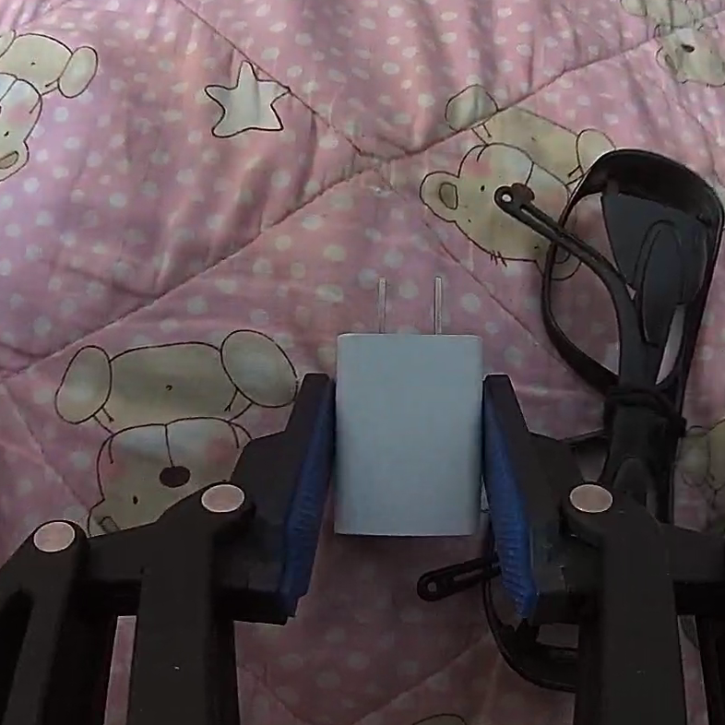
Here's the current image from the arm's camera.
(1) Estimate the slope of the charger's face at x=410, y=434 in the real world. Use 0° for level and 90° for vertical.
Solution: 13°.
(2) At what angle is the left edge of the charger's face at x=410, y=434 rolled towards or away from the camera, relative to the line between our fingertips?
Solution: Away from the camera by 2°.
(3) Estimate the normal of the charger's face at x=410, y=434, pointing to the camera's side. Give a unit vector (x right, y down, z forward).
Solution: x=-0.09, y=-0.09, z=-0.99
